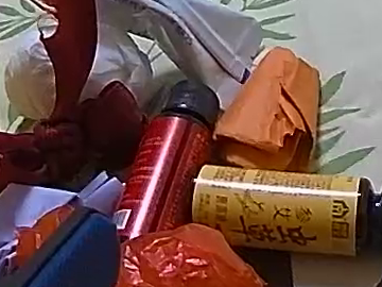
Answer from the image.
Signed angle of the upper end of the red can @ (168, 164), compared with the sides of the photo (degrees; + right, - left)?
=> 23
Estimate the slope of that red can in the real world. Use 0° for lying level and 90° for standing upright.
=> 5 deg
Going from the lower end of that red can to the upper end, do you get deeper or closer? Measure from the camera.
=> deeper
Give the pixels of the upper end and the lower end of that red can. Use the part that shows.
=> (202, 84) and (136, 243)
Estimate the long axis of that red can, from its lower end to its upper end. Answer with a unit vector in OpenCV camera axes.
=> [0.29, -0.71, 0.64]
